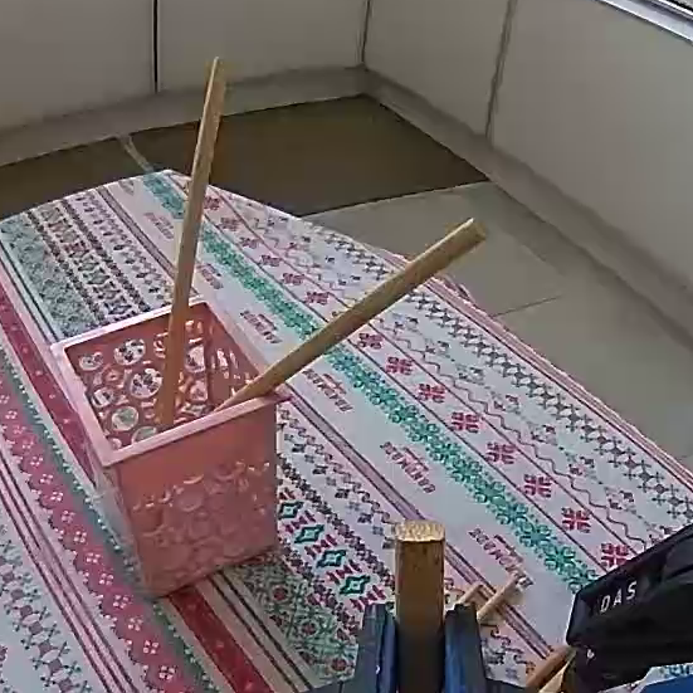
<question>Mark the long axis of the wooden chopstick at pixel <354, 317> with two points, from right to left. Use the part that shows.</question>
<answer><481, 226> and <229, 410></answer>
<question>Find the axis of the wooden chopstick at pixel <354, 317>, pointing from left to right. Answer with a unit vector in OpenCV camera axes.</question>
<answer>[0.66, -0.47, -0.59]</answer>
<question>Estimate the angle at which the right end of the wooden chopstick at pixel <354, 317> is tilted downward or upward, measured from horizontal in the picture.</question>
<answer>36° upward</answer>
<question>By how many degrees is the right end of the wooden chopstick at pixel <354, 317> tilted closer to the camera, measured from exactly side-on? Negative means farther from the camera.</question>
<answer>36</answer>
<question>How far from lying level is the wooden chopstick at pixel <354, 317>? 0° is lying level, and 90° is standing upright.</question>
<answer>51°</answer>
